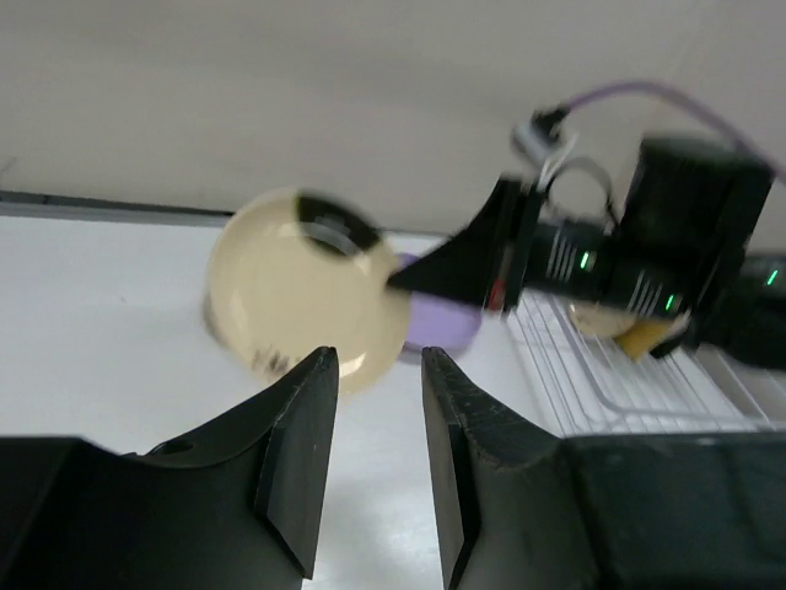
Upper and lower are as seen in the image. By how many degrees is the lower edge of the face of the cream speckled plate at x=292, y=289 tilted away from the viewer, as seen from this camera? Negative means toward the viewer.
-19
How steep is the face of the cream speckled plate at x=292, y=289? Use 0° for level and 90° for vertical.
31°.
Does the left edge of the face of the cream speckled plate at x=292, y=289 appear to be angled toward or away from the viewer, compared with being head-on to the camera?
Toward.
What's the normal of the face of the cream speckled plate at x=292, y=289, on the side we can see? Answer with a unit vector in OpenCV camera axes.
(0.55, -0.30, -0.78)
